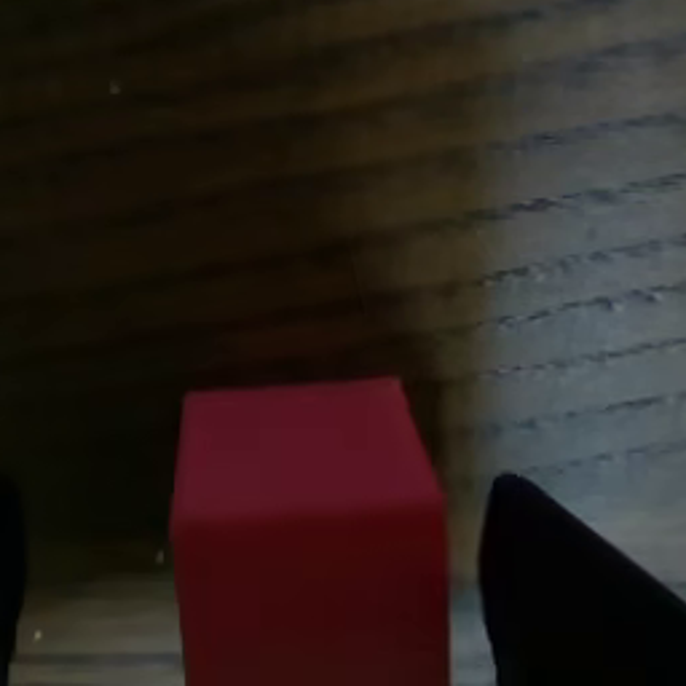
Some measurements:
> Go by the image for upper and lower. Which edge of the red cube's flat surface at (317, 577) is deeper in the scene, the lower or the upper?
Lower.
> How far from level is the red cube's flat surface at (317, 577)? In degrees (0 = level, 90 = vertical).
8 degrees.
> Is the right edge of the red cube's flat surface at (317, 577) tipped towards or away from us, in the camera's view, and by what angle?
Away by 7 degrees.
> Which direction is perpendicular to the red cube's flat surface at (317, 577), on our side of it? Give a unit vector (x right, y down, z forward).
(0.14, 0.25, -0.96)
